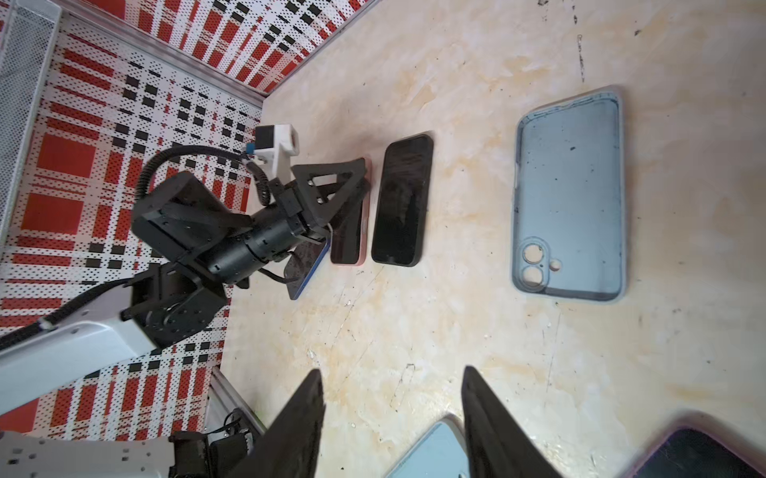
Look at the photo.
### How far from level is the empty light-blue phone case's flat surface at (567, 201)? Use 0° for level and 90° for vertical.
0°

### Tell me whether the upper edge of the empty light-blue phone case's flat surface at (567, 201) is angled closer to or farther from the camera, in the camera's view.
Farther

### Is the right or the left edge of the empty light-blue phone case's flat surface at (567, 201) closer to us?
The right edge

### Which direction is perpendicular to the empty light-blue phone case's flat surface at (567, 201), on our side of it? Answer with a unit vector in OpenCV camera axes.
x=-0.70, y=-0.14, z=-0.69

